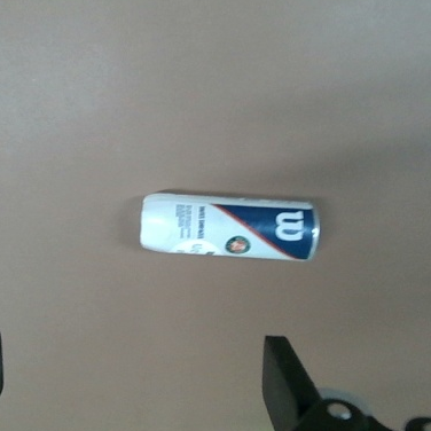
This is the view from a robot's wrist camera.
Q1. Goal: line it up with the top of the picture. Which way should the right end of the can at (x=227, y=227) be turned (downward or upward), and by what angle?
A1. turn it 4 degrees upward

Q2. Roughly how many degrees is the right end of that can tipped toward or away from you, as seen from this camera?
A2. 6 degrees away from me

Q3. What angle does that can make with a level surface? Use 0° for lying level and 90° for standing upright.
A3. 2 degrees

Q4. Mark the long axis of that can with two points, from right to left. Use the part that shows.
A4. (x=320, y=234) and (x=139, y=222)

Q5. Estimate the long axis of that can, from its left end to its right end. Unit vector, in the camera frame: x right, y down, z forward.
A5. (1.00, 0.06, 0.08)

